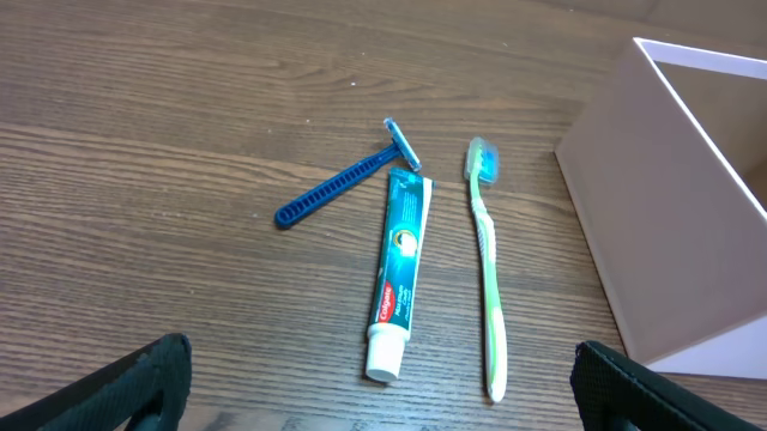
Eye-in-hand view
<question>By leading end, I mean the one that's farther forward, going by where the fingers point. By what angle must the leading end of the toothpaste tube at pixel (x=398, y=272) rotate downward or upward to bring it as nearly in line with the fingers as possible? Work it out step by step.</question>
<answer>Ends: upper (x=413, y=170); lower (x=381, y=381)
Axis, lower to upper (right, down, forward): [0.15, -0.73, 0.66]
Fingers: [0.01, -0.43, 0.90]
Result: turn it down by 22°</answer>
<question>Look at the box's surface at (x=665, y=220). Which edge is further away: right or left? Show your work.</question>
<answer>Normal (right, down, forward): [-0.99, -0.13, -0.11]
Result: left</answer>
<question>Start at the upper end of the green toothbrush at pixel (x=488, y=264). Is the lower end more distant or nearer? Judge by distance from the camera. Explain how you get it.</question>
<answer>Ends: lower (x=502, y=401); upper (x=474, y=137)
Axis, upper to lower (right, down, forward): [-0.07, 0.78, -0.62]
Result: nearer</answer>
